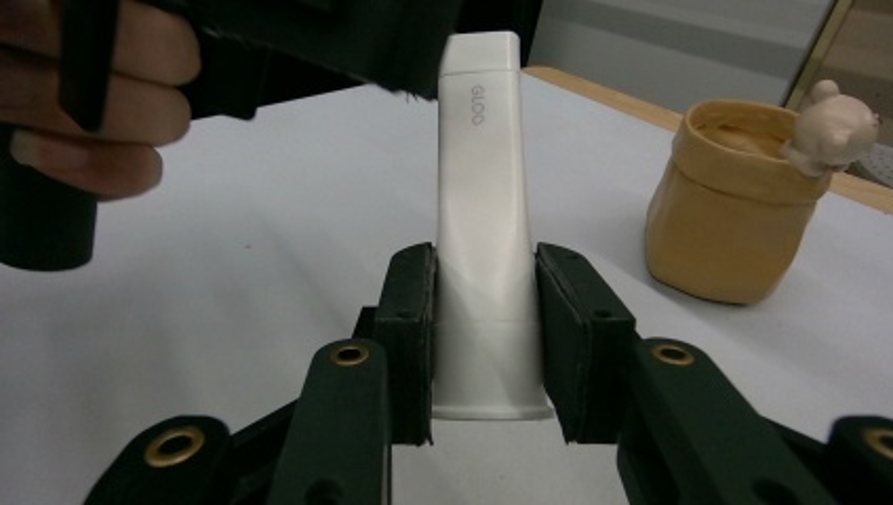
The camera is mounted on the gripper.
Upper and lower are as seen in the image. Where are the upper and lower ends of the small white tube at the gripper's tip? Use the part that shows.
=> (474, 35) and (495, 417)
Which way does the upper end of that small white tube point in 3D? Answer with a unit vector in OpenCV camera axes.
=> x=-0.03, y=-0.96, z=0.28
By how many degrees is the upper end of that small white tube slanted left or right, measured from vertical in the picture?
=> Left by 3 degrees
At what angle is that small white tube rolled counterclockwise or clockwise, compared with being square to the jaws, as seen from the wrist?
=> Counterclockwise by 2 degrees
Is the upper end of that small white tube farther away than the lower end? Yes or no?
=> Yes
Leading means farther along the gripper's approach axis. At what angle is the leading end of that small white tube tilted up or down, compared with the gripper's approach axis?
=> Up by 56 degrees
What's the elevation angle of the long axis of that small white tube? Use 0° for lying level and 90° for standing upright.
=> 35 degrees
